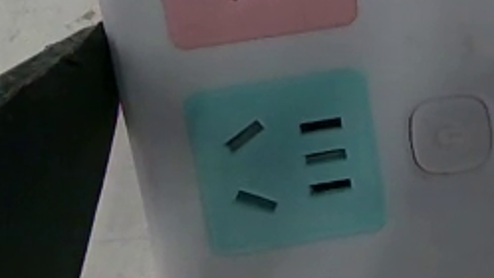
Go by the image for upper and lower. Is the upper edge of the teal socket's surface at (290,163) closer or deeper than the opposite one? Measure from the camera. Closer
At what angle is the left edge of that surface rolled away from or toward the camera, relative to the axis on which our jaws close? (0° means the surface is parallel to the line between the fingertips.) 5 degrees toward
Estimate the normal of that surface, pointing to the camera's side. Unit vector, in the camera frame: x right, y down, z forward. (-0.06, 0.41, -0.91)
